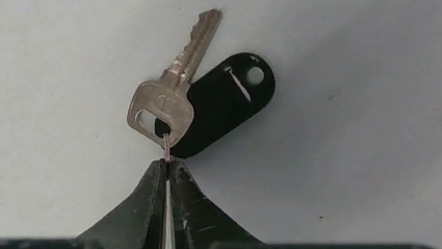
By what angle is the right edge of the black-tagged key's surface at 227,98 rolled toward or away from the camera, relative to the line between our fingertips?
15° toward the camera.
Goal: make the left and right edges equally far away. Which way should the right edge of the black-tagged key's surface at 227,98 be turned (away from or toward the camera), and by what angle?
Turn it 8° away from the camera.
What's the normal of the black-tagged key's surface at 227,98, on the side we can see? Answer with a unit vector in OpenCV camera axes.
[-0.15, 0.03, -0.99]
